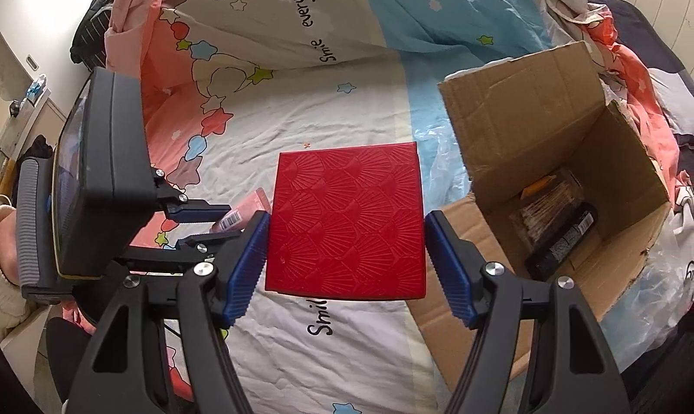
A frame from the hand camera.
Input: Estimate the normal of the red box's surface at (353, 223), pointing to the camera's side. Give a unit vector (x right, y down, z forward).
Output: [-0.21, -0.24, -0.95]
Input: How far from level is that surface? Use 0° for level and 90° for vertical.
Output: 6 deg.
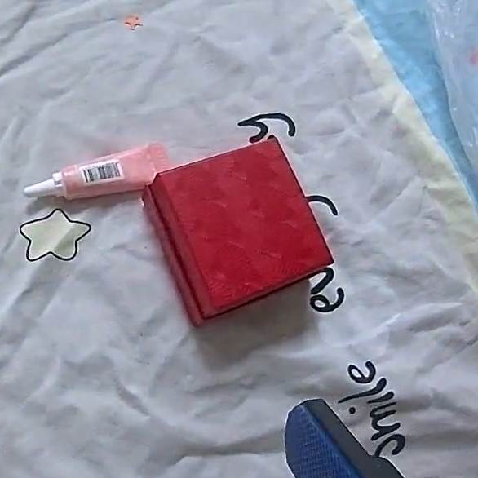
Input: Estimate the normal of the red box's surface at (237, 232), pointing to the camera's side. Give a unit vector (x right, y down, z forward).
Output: [0.33, -0.27, -0.90]
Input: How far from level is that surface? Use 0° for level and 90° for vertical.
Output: 2 deg.
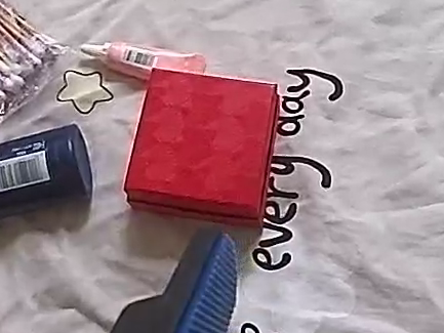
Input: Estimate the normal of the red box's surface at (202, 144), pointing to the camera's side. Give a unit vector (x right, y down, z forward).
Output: [-0.10, -0.31, -0.95]
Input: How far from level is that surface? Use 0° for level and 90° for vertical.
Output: 2 deg.
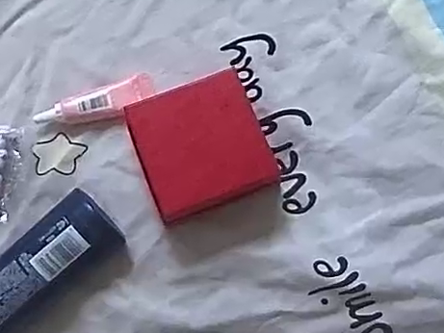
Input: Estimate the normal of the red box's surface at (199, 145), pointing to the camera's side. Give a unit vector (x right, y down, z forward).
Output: [0.01, -0.19, -0.98]
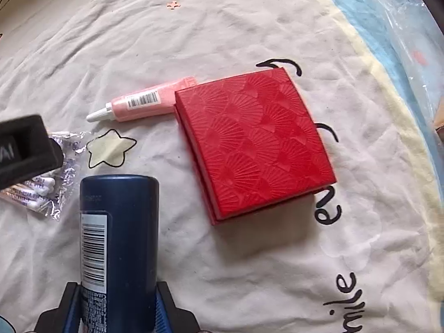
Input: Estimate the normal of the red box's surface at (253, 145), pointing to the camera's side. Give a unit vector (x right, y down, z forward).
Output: [0.11, -0.26, -0.96]
